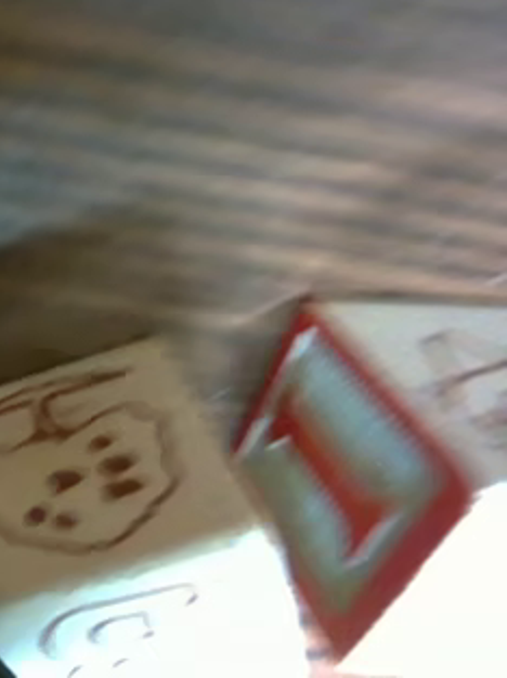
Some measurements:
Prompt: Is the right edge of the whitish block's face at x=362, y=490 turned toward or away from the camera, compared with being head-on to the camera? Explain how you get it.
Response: Normal (right, down, forward): x=-0.86, y=-0.02, z=-0.51
Result: toward

